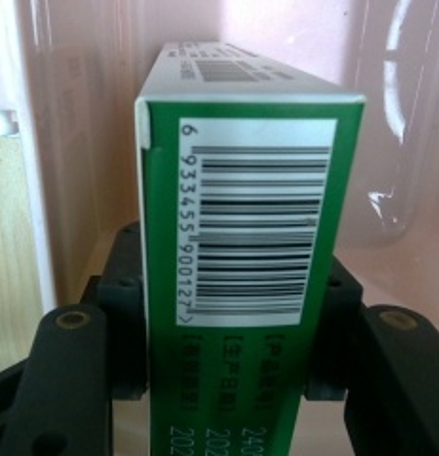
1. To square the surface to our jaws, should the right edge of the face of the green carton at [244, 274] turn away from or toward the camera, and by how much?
turn it 2° toward the camera
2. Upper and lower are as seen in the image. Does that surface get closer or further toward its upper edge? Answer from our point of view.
closer
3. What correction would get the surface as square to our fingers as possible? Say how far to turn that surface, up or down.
turn it 5° up
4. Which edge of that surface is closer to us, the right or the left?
the left edge
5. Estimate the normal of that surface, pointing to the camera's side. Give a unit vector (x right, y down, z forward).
(0.14, 0.39, -0.91)
